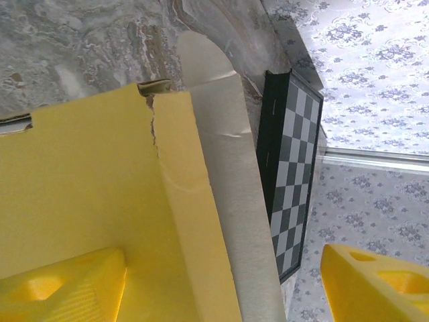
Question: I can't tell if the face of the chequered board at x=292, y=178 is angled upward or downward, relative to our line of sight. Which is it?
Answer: Downward

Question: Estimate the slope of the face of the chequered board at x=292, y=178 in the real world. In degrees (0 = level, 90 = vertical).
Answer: 1 degree

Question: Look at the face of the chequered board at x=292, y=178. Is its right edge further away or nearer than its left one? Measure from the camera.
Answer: Further away

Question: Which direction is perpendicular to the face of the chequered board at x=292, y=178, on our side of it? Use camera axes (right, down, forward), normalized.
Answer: [0.79, 0.12, -0.60]

